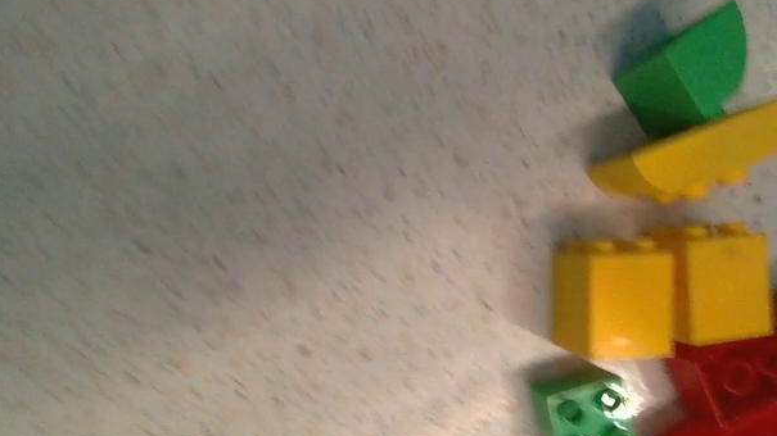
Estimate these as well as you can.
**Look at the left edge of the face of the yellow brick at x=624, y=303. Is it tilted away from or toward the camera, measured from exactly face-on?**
toward

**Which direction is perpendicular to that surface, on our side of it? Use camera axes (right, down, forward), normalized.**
[0.10, -0.06, -0.99]

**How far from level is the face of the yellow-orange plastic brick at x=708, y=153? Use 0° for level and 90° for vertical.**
3 degrees

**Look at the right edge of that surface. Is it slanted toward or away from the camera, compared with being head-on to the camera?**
away

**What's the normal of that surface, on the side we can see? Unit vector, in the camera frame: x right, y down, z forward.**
[0.14, 0.00, -0.99]

